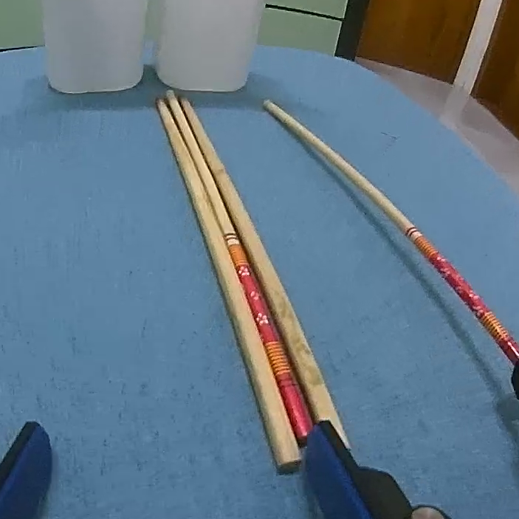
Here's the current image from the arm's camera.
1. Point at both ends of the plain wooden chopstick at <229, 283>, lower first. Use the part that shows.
<291, 470> and <159, 98>
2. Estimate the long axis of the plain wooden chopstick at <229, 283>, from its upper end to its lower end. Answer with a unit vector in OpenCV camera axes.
(0.30, 0.69, -0.66)
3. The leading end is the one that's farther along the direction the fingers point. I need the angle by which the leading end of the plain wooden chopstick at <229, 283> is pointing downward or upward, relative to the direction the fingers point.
up by 36°
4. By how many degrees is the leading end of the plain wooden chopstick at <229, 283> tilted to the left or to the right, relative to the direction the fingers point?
left by 13°
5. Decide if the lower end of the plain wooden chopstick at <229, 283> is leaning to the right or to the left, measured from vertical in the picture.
right
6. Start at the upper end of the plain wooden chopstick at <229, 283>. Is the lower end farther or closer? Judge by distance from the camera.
closer
